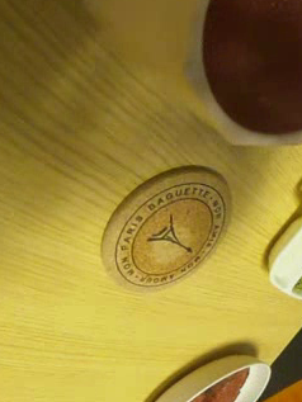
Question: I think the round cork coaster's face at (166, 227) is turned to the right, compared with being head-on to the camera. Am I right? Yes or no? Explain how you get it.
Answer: Normal (right, down, forward): x=0.54, y=0.45, z=-0.71
Result: yes

